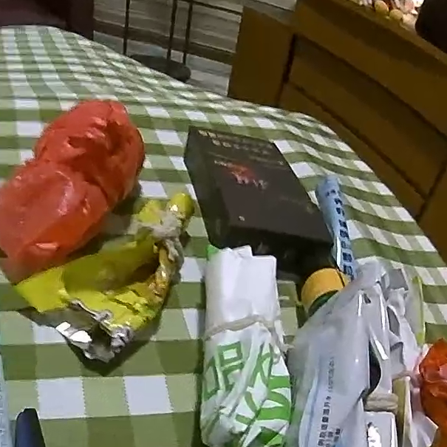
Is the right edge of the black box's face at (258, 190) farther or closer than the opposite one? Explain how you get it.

Normal (right, down, forward): [0.32, -0.78, -0.54]
Result: Farther.

